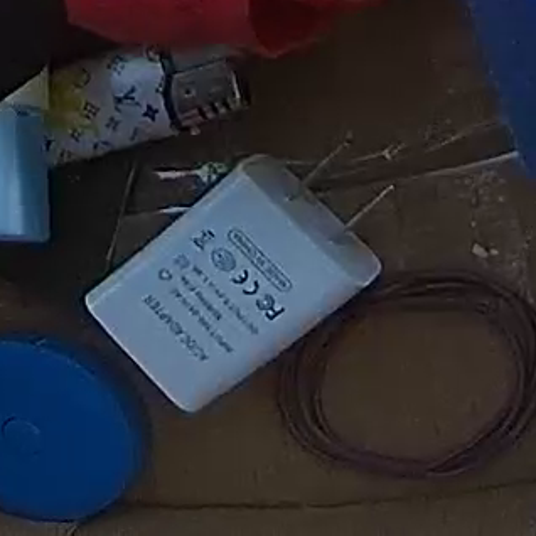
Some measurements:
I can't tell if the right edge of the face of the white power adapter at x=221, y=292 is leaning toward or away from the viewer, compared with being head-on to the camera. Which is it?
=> Toward
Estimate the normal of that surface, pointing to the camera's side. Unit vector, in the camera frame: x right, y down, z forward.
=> x=-0.27, y=0.21, z=-0.94
